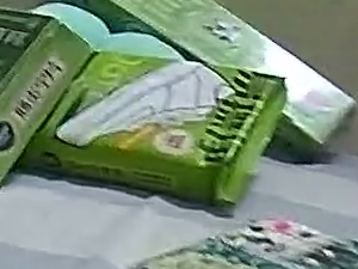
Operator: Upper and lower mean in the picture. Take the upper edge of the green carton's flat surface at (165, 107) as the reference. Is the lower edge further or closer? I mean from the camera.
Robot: Closer.
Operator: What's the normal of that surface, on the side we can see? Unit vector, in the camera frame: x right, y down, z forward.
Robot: [-0.07, -0.69, -0.72]
